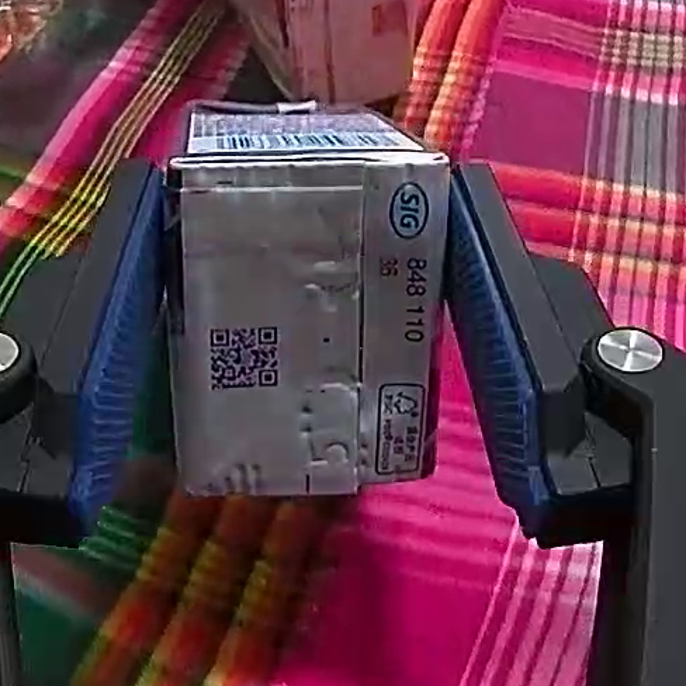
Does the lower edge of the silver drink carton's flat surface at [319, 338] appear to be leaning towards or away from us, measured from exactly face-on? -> away
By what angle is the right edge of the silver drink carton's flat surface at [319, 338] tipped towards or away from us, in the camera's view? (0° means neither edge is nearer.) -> away by 6°
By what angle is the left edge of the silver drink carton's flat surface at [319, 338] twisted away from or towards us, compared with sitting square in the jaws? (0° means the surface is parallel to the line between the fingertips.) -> towards by 4°
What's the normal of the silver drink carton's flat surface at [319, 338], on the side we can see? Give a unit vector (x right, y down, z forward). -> [0.13, 0.32, -0.94]
